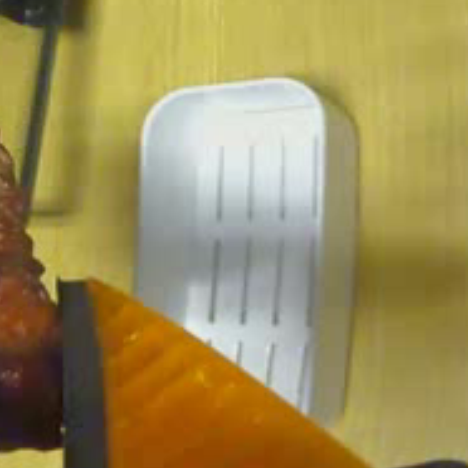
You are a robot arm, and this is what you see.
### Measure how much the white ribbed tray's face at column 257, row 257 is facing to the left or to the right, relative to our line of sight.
to the left by 19 degrees

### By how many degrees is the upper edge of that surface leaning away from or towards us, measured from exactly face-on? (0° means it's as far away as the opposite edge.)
away from us by 2 degrees

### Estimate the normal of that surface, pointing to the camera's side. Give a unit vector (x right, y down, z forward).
[-0.35, -0.06, -0.94]

